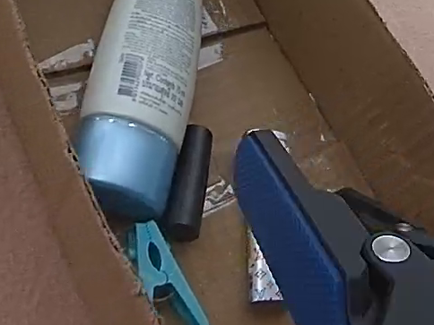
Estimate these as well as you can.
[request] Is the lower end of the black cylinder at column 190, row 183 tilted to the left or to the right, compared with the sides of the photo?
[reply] to the left
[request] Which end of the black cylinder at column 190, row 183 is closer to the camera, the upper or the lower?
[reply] the lower end
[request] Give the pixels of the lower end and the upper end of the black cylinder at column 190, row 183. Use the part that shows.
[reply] column 177, row 241 and column 202, row 125
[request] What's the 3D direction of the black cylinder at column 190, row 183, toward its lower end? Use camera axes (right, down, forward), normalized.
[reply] (-0.14, 0.84, -0.52)
